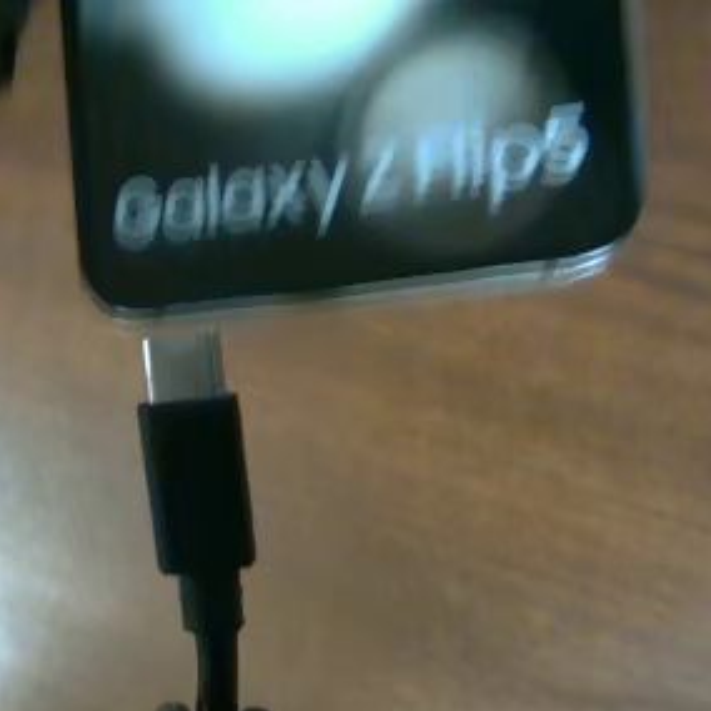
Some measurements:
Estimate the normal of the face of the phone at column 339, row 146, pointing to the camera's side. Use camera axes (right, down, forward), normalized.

(-0.10, -0.10, -0.99)

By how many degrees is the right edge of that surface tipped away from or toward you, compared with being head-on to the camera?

8 deg toward me

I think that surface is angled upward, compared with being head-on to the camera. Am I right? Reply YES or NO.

YES

